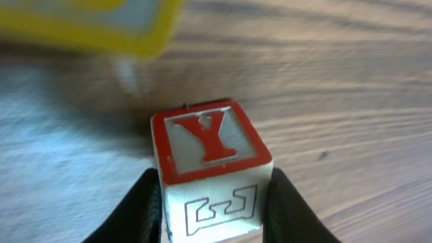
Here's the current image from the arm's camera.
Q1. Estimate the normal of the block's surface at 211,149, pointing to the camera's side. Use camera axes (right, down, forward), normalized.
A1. [0.04, -0.69, -0.73]

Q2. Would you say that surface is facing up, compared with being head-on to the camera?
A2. yep

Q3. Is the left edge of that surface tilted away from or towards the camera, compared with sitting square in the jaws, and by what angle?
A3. 1 degree towards the camera

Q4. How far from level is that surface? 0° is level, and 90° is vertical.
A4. 84 degrees

